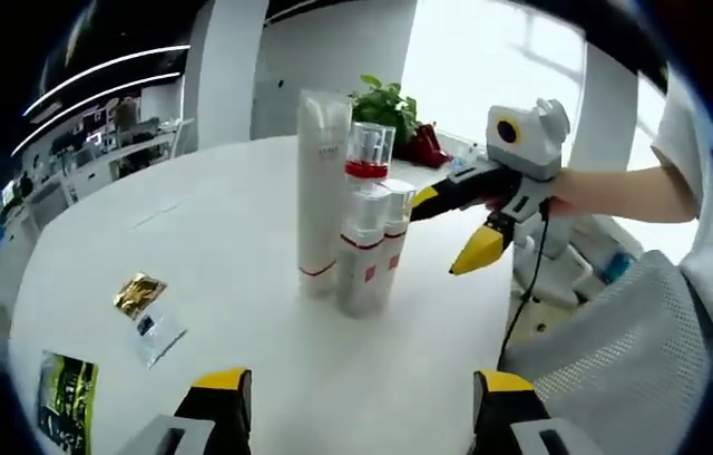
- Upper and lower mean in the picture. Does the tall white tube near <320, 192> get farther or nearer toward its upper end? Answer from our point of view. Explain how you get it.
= Ends: upper <327, 91>; lower <318, 296>
Axis, lower to upper (right, down, forward): x=0.10, y=-0.89, z=-0.44
Result: Nearer
